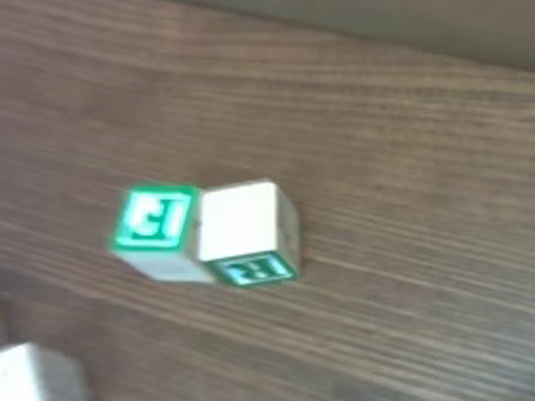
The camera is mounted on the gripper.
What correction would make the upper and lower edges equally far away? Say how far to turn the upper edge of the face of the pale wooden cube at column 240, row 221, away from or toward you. Turn it toward me by 29 deg
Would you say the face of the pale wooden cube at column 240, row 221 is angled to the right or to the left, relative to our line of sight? To the left
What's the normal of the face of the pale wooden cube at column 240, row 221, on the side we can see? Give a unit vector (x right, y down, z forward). (-0.35, -0.47, -0.81)
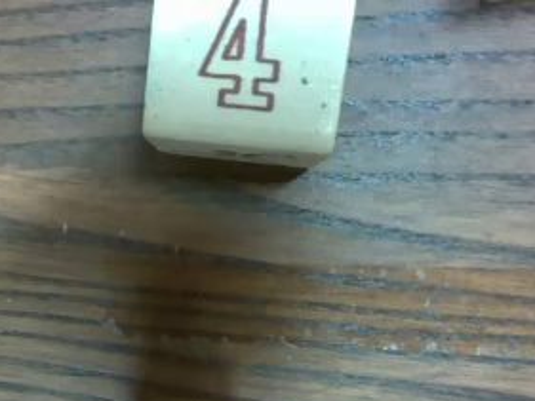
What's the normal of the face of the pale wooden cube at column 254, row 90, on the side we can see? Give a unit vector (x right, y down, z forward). (0.05, 0.02, -1.00)
